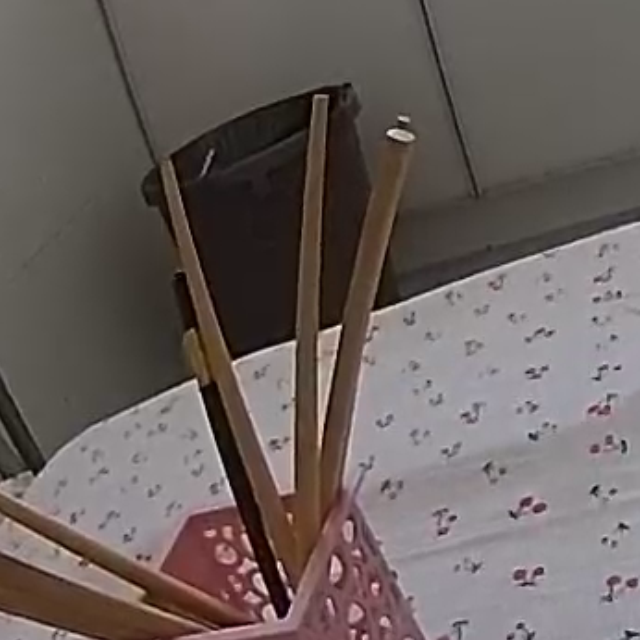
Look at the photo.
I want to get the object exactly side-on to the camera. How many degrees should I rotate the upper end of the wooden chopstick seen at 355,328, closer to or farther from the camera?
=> Turn it 32 degrees farther from the camera
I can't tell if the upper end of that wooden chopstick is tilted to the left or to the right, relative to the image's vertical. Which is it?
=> To the right
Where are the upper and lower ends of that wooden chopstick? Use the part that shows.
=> 403,123 and 321,536
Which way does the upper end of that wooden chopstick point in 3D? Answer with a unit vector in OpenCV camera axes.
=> [0.15, -0.85, -0.51]
